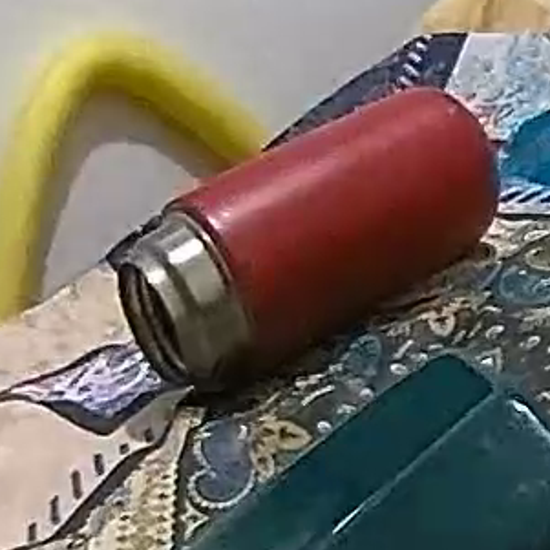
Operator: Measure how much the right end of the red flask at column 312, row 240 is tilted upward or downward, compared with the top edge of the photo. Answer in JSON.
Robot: {"direction": "up", "degrees": 30}
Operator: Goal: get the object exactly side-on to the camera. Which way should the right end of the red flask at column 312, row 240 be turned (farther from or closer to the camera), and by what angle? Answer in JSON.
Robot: {"turn": "closer", "degrees": 27}
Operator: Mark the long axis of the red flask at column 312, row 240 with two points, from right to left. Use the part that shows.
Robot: column 492, row 141 and column 138, row 348
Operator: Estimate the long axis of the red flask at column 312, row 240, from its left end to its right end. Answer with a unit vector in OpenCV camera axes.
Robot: (0.80, -0.44, 0.40)
